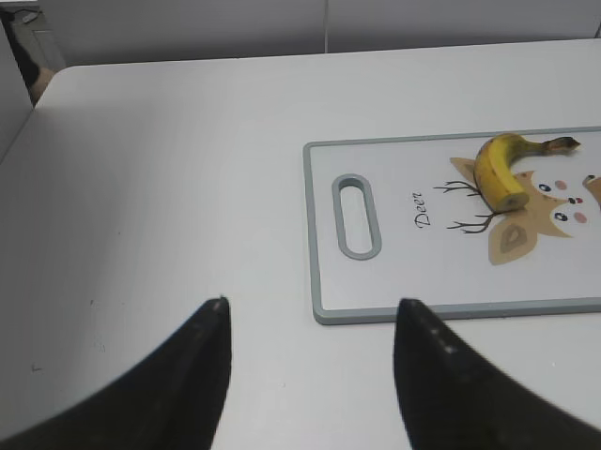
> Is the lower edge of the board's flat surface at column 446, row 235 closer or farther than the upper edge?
Closer.
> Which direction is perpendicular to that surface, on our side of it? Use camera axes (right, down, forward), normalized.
[-0.05, -0.64, -0.76]
